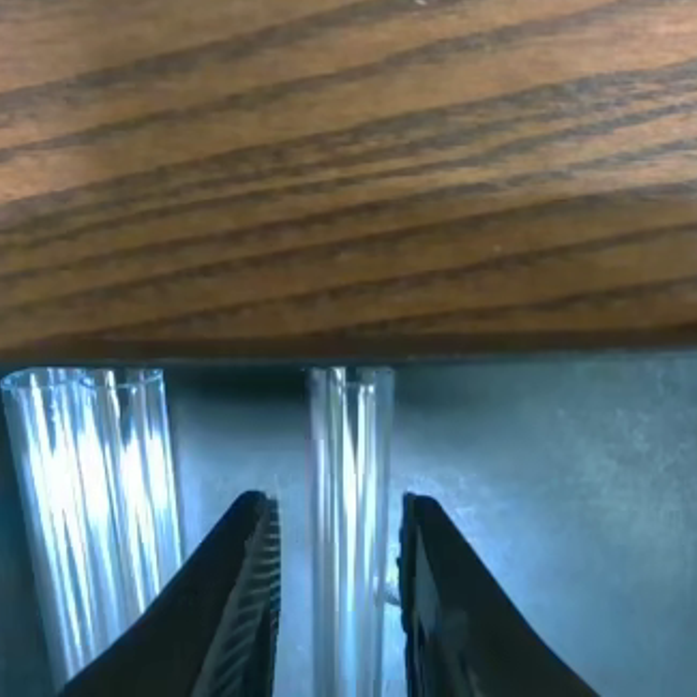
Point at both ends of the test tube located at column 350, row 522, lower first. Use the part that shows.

column 346, row 696 and column 354, row 367

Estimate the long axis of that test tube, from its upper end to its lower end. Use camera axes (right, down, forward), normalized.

[-0.02, 0.97, 0.23]

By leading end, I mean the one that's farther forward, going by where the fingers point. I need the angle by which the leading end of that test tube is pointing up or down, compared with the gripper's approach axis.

up by 67°

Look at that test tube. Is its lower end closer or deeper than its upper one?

deeper

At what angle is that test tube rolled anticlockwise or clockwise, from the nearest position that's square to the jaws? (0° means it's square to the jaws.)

clockwise by 2°

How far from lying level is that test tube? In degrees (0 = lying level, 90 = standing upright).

0°

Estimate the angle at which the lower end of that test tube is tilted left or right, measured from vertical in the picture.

left by 1°

